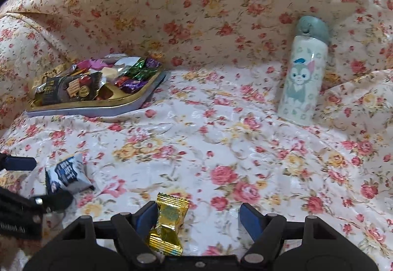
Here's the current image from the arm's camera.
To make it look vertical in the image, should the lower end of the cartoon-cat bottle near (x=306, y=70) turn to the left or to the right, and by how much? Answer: Turn it 11° to the right.
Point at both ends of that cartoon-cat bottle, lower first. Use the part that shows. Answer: (x=293, y=123) and (x=314, y=17)
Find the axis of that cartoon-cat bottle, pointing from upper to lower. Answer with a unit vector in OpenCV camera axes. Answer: (-0.12, 0.92, 0.36)
